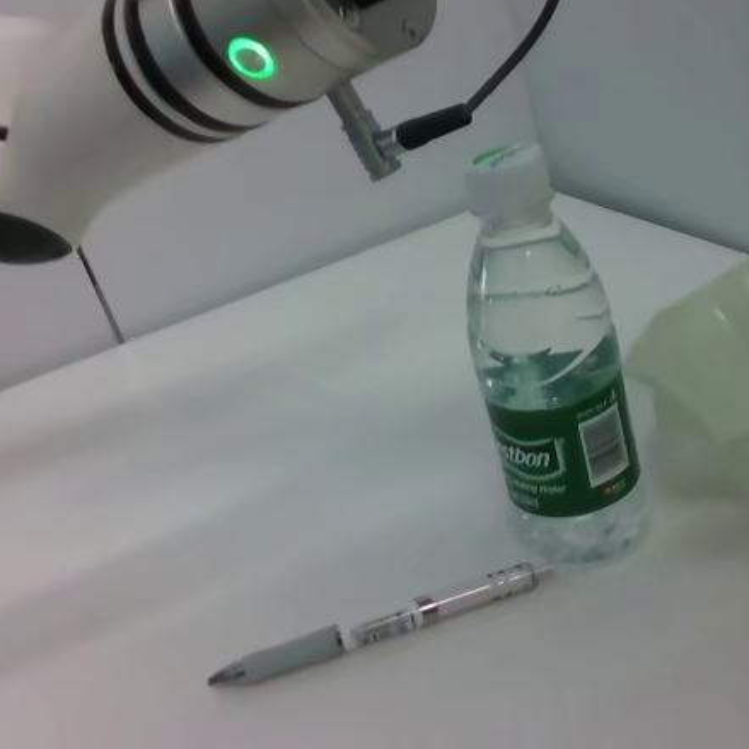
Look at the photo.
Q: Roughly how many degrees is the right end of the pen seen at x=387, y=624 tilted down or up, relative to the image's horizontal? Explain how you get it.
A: Ends: right x=552, y=569; left x=209, y=685
Result: Up by 19 deg
